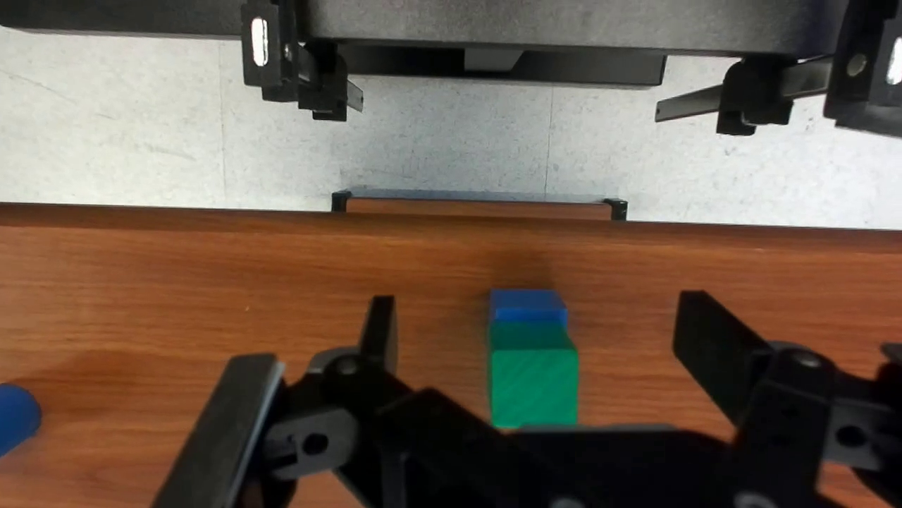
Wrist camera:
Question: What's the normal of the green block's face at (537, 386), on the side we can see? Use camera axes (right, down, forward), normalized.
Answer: (-0.16, 0.09, -0.98)

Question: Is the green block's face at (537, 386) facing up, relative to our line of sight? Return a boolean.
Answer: False

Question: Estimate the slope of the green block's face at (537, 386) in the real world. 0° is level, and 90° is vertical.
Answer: 9 deg.

